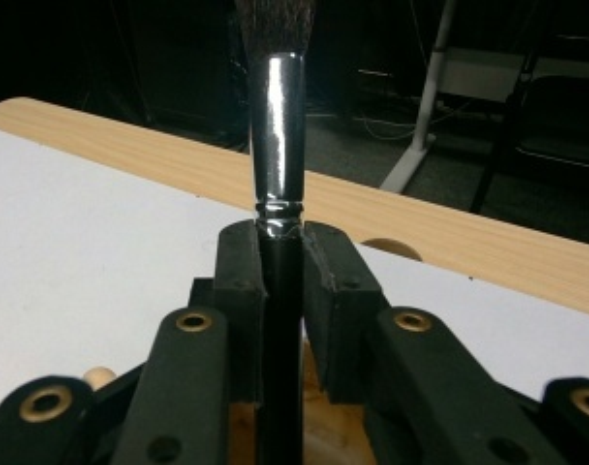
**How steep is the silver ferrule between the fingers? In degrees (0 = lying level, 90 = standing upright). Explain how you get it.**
Ends: upper x=277, y=53; lower x=279, y=237
Axis, lower to upper (right, down, forward): (-0.01, -1.00, -0.07)
Up: (0.01, -0.76, -0.65)
Result: 53 deg

